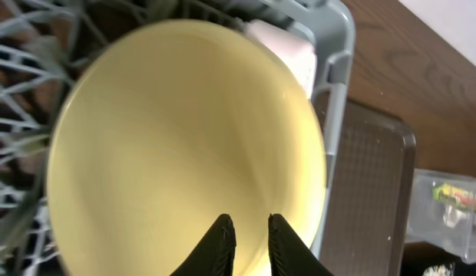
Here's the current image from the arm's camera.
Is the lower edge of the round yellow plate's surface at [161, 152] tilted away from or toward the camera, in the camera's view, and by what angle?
toward by 3°
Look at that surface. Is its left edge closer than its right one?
no
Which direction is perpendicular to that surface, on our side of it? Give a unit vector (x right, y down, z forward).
[-0.34, -0.09, -0.94]
